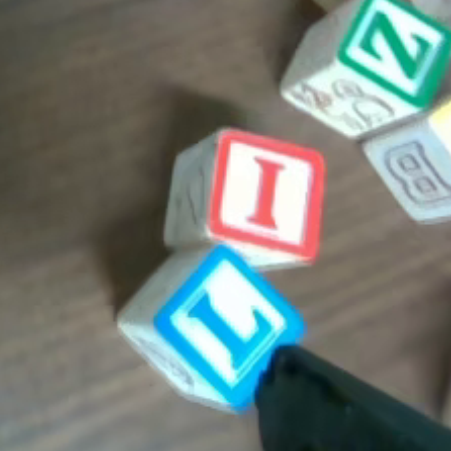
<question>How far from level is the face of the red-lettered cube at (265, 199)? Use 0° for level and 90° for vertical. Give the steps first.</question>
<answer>Normal (right, down, forward): [0.43, -0.14, -0.89]
Up: [0.45, -0.14, -0.88]
Result: 1 degree</answer>
